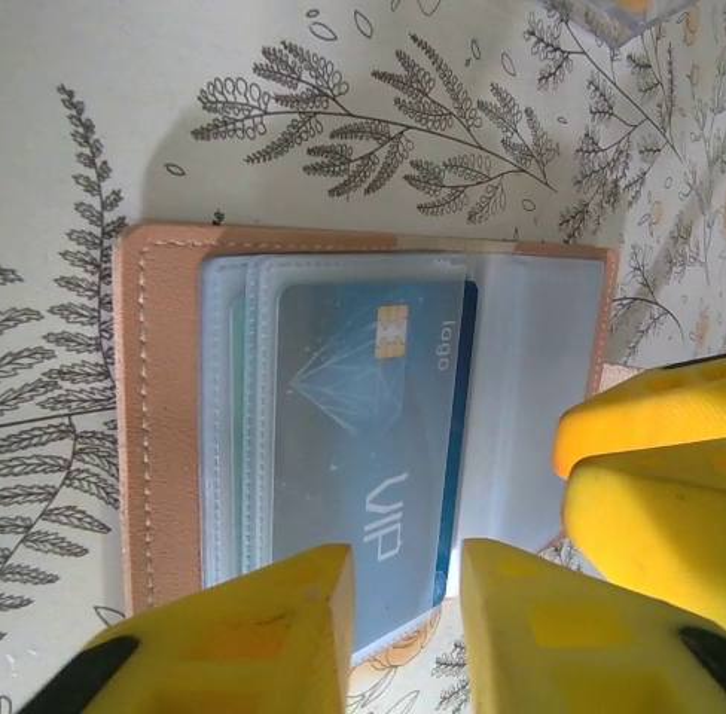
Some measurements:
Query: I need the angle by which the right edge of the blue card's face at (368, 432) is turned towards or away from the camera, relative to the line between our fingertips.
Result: 43 deg away from the camera
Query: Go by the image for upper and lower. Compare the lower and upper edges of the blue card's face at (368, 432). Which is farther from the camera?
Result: The lower edge
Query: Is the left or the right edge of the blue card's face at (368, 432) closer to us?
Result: The left edge
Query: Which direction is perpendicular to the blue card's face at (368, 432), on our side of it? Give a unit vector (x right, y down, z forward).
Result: (0.64, 0.21, -0.74)
